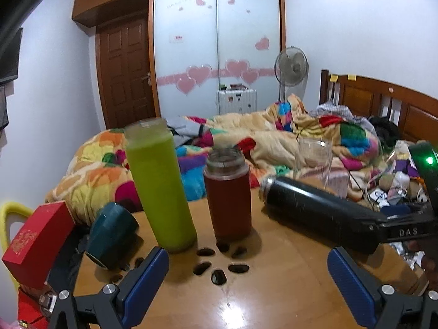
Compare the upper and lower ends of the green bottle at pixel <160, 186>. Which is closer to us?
Upper
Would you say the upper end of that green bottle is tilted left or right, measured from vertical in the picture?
Left
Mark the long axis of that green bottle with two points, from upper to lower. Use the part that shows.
<145, 120> and <182, 251>
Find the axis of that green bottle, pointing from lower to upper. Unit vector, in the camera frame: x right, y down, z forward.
(-0.11, -0.92, -0.38)
